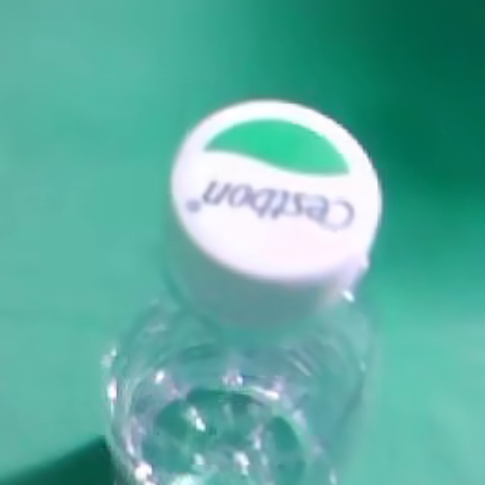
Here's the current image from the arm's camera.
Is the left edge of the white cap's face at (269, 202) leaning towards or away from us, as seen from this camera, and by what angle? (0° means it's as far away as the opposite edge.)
6° towards
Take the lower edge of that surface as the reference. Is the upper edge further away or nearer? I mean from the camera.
Further away
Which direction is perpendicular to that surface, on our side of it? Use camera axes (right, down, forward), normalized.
x=0.06, y=-0.49, z=-0.87
